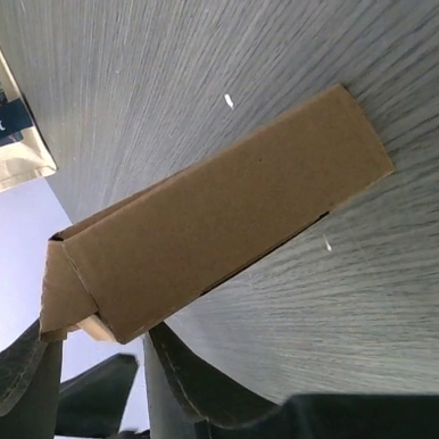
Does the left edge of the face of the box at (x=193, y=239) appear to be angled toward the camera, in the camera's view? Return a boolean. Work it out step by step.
Normal (right, down, forward): [0.24, -0.18, -0.95]
Result: true

